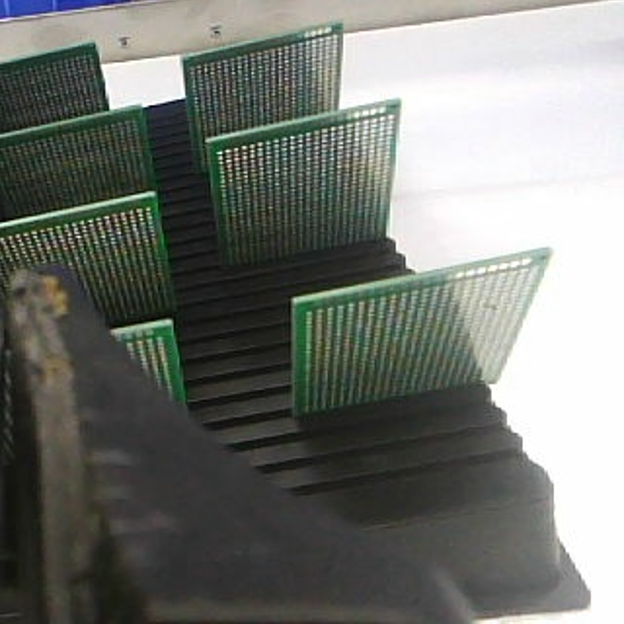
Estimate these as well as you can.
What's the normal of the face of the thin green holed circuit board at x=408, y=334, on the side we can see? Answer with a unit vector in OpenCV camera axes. [0.23, 0.86, -0.46]
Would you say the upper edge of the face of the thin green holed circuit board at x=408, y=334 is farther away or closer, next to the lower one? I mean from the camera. closer
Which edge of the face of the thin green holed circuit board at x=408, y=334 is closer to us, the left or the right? left
